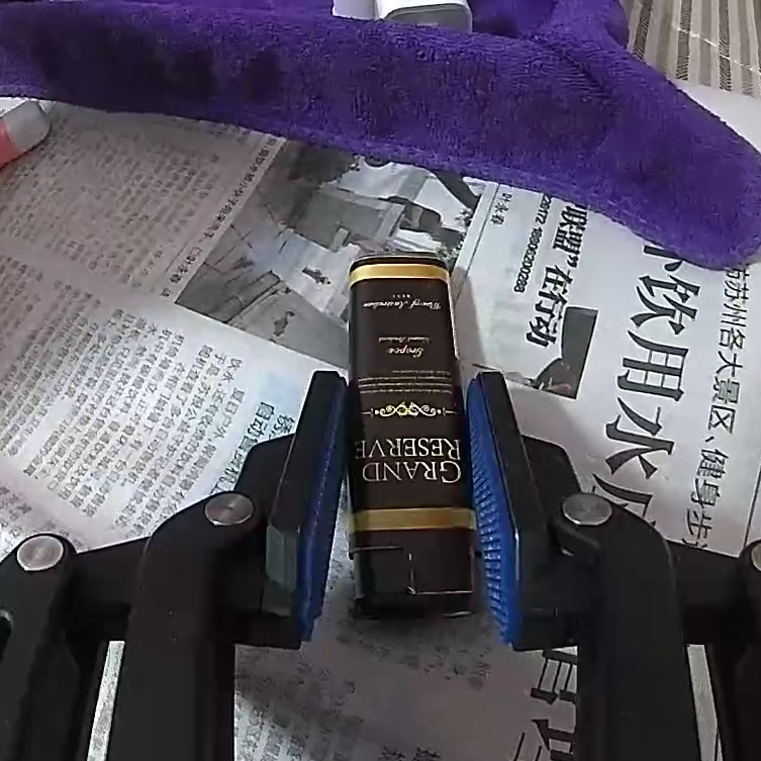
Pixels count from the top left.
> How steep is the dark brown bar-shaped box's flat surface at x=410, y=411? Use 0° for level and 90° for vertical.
7 degrees
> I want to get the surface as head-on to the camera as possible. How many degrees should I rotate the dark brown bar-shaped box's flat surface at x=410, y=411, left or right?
Turn it 5 degrees left
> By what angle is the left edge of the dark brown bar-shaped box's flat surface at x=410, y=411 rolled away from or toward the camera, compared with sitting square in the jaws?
4 degrees toward the camera
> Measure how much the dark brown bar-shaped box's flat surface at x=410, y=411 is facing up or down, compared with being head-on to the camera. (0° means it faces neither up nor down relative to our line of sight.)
24 degrees up
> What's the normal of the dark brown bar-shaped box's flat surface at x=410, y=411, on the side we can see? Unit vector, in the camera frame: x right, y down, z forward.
(0.03, -0.45, -0.89)
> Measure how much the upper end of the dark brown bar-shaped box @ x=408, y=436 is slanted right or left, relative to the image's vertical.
4 degrees left
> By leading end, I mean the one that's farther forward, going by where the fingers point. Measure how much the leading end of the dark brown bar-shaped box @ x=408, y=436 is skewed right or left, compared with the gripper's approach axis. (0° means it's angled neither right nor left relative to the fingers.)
4 degrees left
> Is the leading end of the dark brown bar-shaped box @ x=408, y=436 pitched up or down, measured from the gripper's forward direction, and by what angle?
36 degrees up
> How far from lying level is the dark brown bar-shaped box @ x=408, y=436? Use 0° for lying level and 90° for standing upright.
1 degree
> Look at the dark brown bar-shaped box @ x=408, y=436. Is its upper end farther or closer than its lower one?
Farther
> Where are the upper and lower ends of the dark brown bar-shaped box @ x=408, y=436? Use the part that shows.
x=398, y=255 and x=420, y=615
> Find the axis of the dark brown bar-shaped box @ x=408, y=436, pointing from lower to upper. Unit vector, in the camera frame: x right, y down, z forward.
(-0.03, -0.90, 0.43)
